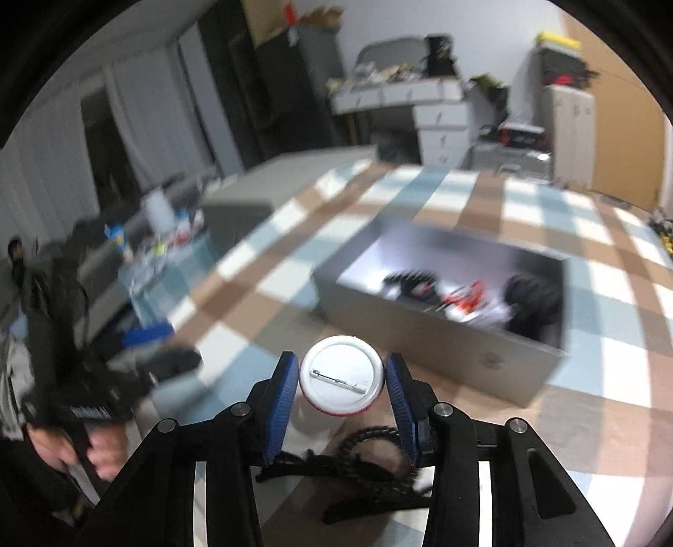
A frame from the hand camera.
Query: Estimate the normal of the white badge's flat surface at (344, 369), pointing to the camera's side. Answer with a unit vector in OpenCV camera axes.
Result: [-0.03, -0.62, -0.78]
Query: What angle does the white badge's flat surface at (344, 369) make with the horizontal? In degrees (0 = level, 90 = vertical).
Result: 19°.
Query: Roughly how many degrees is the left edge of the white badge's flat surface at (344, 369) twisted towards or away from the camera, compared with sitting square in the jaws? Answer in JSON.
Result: {"direction": "away", "degrees": 1}
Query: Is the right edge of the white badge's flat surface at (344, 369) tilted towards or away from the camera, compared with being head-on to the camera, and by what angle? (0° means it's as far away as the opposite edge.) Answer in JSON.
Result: {"direction": "none", "degrees": 0}
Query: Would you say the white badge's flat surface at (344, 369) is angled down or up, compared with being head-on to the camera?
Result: Up.
